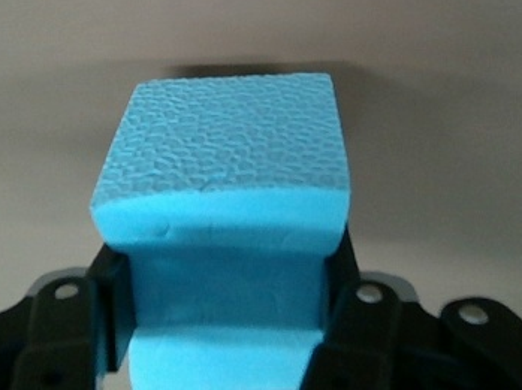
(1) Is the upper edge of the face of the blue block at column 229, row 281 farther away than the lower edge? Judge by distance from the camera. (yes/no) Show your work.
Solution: Normal (right, down, forward): (-0.07, 0.57, -0.82)
Result: No.
